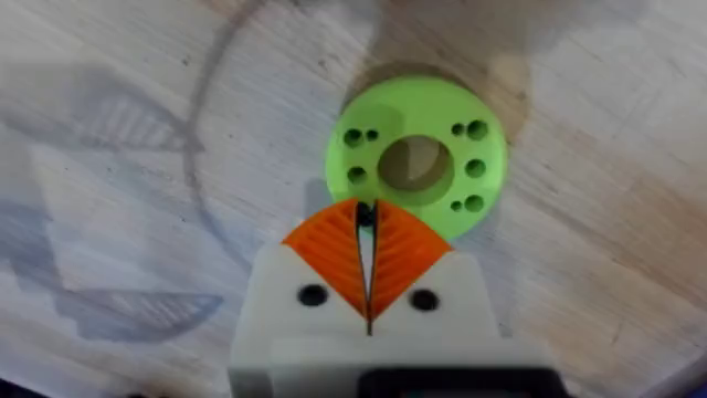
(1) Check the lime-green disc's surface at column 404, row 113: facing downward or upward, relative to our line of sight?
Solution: Downward
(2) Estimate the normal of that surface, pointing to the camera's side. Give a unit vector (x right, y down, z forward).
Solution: [-0.03, 0.39, -0.92]
